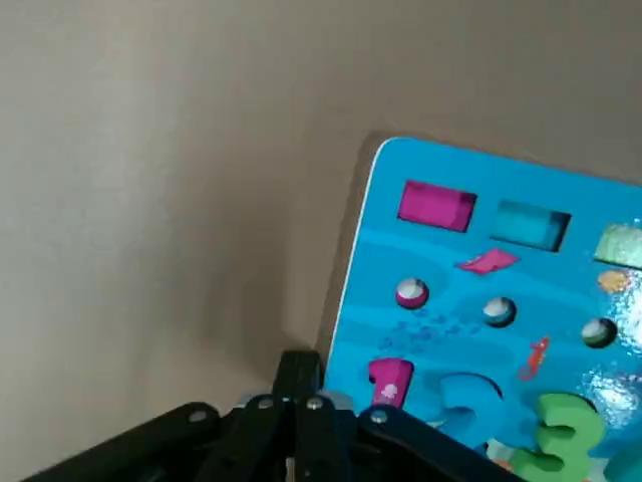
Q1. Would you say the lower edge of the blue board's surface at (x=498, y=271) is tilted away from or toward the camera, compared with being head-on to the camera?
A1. away

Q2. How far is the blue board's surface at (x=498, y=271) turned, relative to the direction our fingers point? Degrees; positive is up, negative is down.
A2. -6

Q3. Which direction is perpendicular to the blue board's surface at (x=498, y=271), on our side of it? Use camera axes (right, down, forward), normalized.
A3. [-0.04, 0.22, -0.97]

